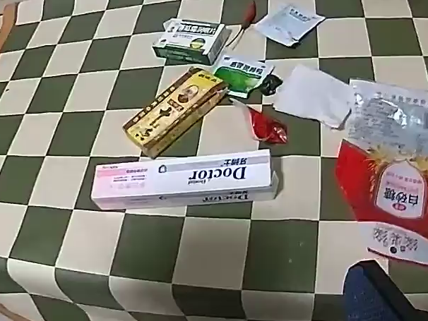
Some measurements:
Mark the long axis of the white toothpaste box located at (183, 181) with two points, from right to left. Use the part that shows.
(276, 174) and (90, 187)
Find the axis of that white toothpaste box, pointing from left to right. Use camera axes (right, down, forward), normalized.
[0.98, -0.08, -0.18]
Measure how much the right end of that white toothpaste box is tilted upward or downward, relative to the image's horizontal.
4° upward
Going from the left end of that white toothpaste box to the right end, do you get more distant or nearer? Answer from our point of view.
nearer
